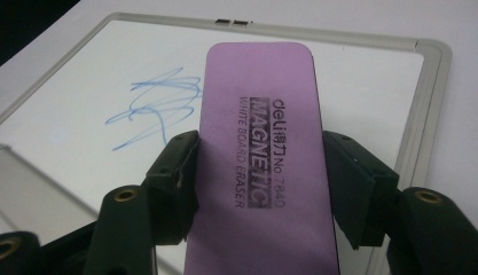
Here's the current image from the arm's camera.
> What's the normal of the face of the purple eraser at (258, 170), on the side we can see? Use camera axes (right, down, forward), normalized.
x=-0.08, y=-0.36, z=-0.93
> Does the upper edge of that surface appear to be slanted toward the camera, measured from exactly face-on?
No
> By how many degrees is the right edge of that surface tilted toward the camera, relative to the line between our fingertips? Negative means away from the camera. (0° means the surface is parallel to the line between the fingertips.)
6
